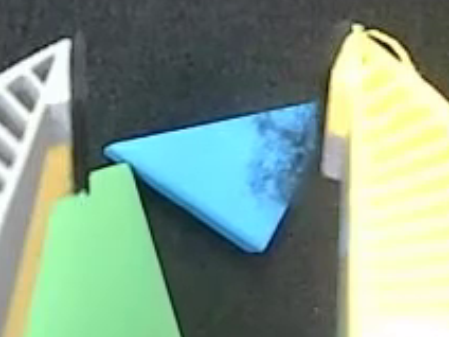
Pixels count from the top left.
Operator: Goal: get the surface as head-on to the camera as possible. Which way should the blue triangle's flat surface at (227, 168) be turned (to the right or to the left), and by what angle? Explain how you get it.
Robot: Normal (right, down, forward): [0.31, -0.15, -0.94]
Result: turn it left by 19°
